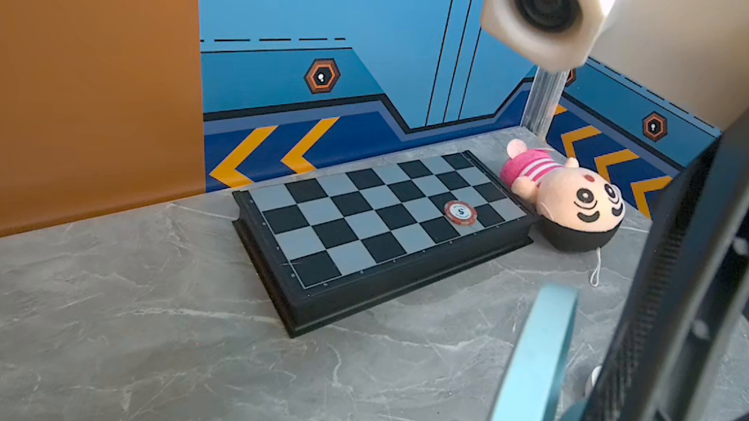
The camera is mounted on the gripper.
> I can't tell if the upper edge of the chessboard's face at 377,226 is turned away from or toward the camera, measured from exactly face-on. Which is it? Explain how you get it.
Normal (right, down, forward): x=0.14, y=-0.78, z=-0.61
Result: Away
